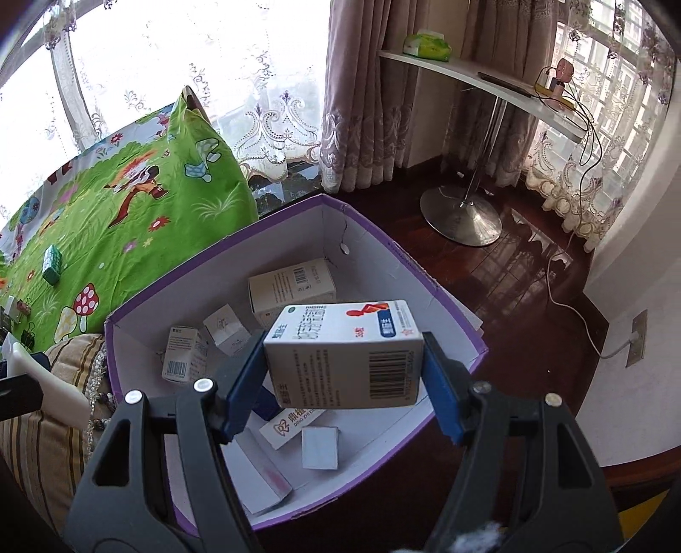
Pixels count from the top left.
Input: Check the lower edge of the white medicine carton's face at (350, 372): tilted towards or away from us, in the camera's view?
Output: away
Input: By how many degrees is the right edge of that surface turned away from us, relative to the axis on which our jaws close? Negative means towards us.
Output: -2
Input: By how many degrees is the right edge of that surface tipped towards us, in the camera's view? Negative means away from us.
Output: 1
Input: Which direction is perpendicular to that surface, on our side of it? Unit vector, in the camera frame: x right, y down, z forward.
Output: [-0.05, 0.28, -0.96]
